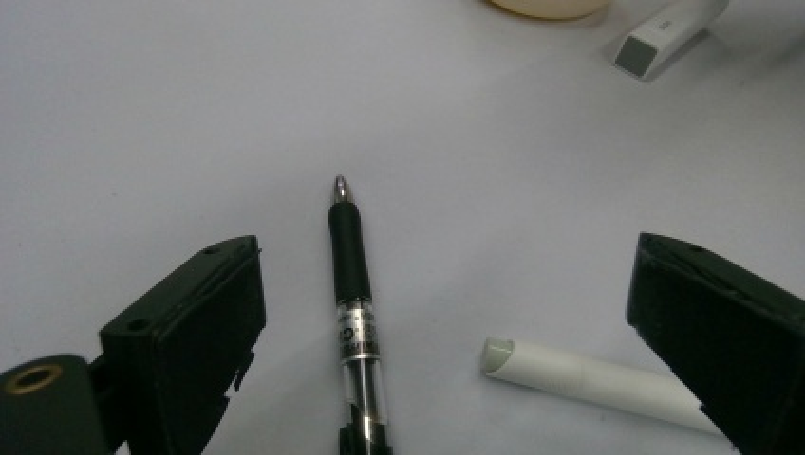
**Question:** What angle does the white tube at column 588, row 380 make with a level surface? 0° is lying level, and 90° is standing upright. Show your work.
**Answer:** Ends: right column 723, row 415; left column 482, row 353
Axis, left to right (right, down, forward): x=0.97, y=0.24, z=-0.07
Up: x=0.06, y=-0.55, z=-0.83
Result: 1°.

